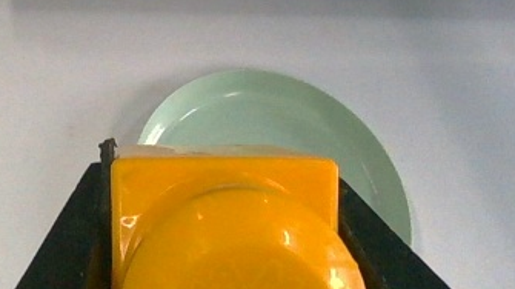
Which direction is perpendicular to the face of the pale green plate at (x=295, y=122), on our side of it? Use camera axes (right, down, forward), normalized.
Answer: (0.28, -0.37, -0.89)
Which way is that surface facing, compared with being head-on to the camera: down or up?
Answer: up
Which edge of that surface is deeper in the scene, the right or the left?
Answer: right
